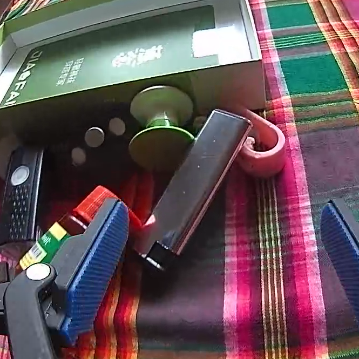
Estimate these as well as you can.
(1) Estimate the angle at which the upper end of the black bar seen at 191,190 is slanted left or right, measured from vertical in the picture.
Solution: 29 degrees right.
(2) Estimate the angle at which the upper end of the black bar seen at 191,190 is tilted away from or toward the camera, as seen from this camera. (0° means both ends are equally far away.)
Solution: 7 degrees away.
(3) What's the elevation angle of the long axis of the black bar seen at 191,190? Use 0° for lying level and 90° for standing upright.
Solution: 14 degrees.
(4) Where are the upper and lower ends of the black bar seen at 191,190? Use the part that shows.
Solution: 234,111 and 148,267
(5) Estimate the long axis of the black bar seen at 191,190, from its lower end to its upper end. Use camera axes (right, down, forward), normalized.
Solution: [0.49, -0.86, 0.12]
